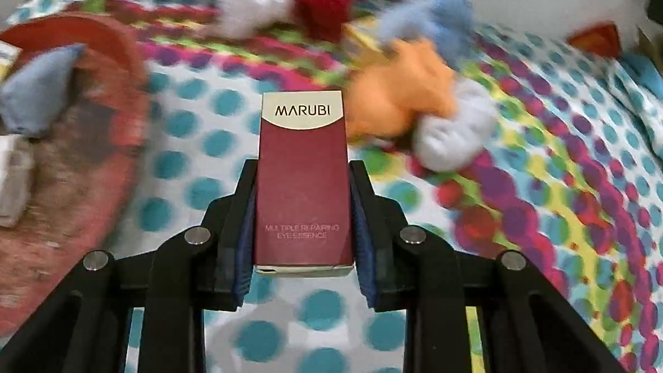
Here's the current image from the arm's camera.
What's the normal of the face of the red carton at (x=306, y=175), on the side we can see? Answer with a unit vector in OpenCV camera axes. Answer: [0.04, -0.34, -0.94]
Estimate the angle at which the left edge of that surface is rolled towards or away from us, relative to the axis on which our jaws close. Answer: 2° away
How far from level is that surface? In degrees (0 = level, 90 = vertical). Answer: 9°
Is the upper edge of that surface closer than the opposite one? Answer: no
